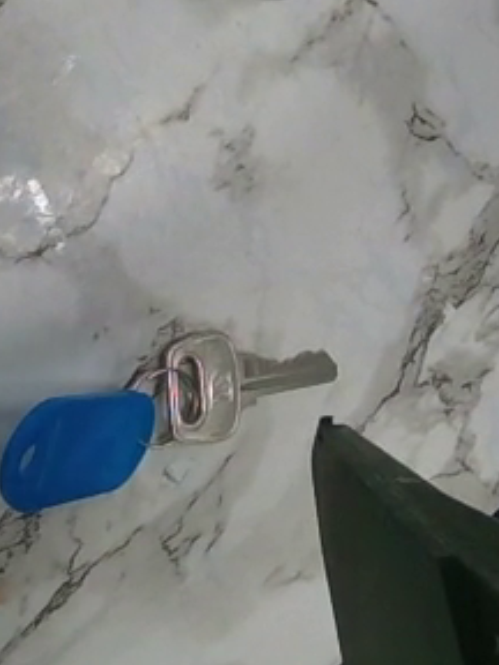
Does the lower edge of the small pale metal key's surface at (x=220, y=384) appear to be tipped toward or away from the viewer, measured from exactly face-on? Away.
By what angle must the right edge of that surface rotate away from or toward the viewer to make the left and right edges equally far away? Turn it 41 degrees toward the viewer.
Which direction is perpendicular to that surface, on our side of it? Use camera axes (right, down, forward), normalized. (0.67, 0.11, -0.74)
